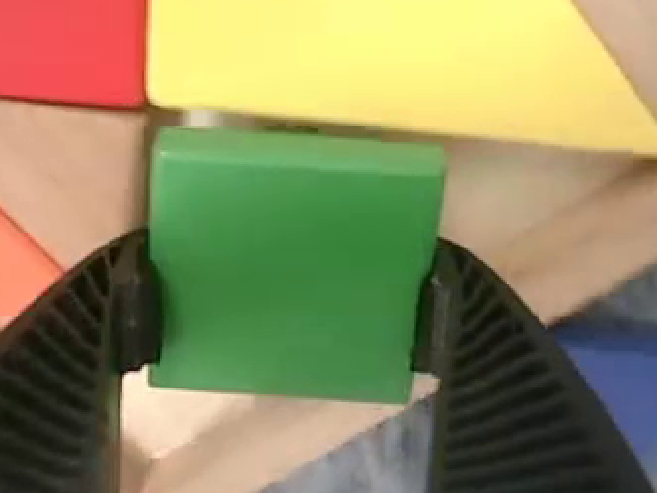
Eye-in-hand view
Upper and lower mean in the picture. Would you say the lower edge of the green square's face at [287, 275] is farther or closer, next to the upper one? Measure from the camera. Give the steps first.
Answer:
Normal (right, down, forward): x=0.02, y=0.50, z=-0.86
Result: Farther
